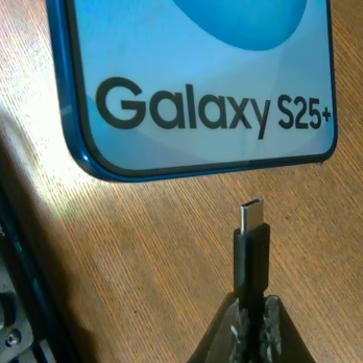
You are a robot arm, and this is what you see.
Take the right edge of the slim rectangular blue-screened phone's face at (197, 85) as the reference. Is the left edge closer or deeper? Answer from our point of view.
Closer

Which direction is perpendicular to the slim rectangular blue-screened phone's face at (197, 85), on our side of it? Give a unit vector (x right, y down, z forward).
(0.52, 0.00, -0.85)

